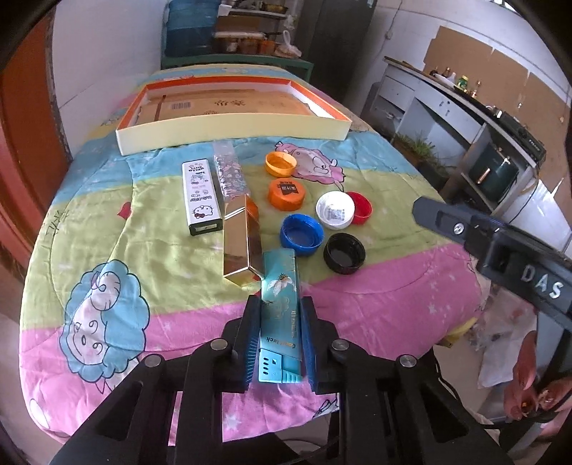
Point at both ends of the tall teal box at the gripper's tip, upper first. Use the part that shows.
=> x=281, y=248 and x=281, y=382
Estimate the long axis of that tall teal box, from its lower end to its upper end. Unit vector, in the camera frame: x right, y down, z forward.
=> [-0.01, -0.76, 0.65]
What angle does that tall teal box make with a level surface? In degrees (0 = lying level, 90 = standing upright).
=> 1 deg
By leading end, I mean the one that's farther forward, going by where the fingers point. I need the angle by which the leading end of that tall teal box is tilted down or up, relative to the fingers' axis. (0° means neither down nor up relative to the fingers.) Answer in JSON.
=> {"direction": "up", "degrees": 38}
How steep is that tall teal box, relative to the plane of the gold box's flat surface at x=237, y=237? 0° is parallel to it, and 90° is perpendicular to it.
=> 7 deg
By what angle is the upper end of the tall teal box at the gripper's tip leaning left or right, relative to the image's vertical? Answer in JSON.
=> {"direction": "none", "degrees": 0}
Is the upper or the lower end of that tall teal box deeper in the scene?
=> upper
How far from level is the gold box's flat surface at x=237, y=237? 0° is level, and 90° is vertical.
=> 34 deg
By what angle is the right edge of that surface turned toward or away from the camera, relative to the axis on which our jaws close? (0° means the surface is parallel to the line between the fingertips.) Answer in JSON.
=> {"direction": "toward", "degrees": 24}
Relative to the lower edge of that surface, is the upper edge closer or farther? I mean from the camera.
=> farther
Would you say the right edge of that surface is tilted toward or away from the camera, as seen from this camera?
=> toward
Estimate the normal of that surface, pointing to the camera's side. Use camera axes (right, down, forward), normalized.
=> [-0.38, -0.50, -0.78]
